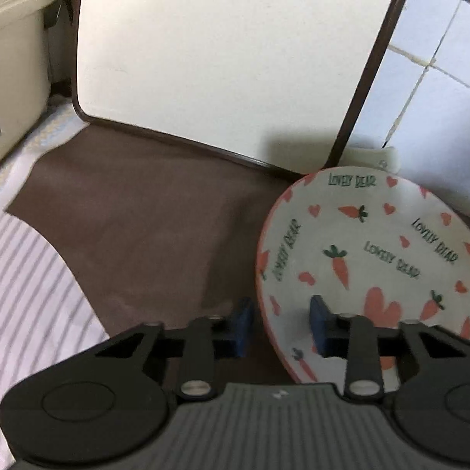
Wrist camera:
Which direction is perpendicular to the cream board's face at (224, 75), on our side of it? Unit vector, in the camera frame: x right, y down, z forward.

[-0.31, 0.65, -0.70]

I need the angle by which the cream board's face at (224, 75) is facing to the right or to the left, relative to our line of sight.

21° to the left

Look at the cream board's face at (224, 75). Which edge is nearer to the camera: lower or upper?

the upper edge

